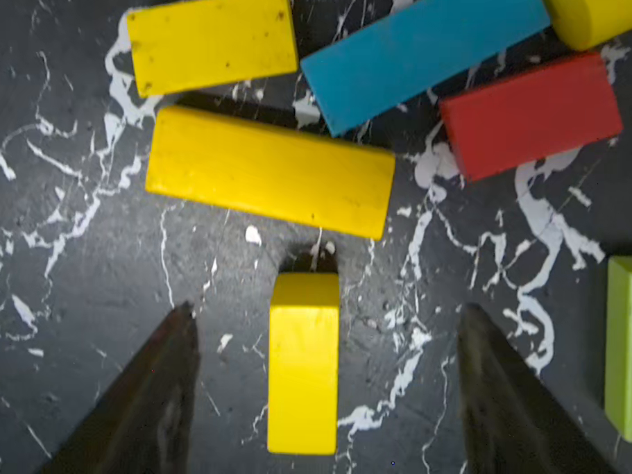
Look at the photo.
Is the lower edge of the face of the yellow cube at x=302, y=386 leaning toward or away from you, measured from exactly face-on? away
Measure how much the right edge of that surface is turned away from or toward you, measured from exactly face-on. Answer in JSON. {"direction": "toward", "degrees": 5}
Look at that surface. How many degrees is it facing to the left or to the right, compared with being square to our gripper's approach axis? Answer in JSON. {"direction": "left", "degrees": 2}
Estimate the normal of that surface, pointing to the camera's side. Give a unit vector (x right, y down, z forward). x=-0.06, y=0.34, z=-0.94
